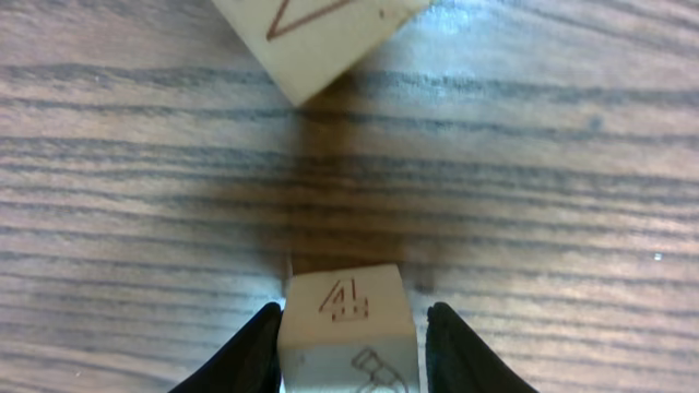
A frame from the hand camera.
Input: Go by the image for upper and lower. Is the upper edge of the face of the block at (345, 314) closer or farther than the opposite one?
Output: Farther.
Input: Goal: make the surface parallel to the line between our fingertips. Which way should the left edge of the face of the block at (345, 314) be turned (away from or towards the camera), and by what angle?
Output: Turn it 8 degrees towards the camera.
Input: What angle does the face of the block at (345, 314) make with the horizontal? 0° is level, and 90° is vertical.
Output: 88 degrees.
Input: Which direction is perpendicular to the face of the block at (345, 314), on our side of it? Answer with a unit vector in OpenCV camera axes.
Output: (-0.12, -0.93, -0.34)
